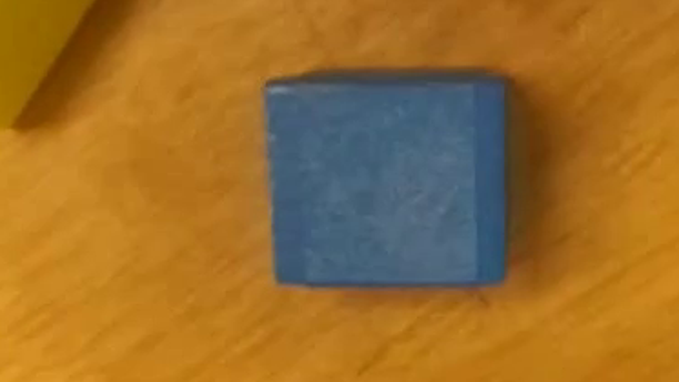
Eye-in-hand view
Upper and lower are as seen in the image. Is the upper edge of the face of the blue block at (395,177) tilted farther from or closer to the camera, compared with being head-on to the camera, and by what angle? Closer by 7 deg
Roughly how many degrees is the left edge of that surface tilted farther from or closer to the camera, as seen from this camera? Farther by 7 deg
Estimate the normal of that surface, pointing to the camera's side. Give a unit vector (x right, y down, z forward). [-0.15, 0.14, -0.98]
